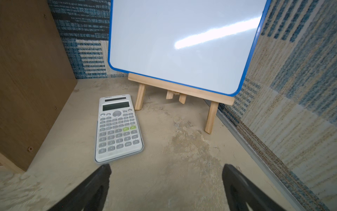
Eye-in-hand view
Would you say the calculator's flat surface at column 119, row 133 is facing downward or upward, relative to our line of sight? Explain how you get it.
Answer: Normal (right, down, forward): [0.12, -0.78, -0.62]
Result: upward
